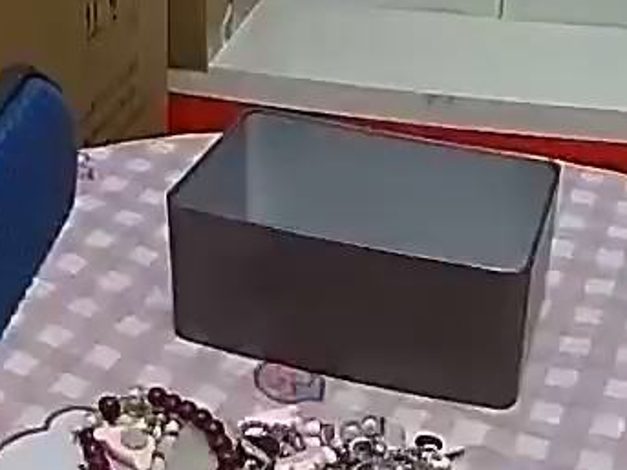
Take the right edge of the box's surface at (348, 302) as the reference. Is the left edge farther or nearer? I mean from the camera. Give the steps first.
Normal (right, down, forward): (-0.31, 0.49, -0.82)
Result: Farther.

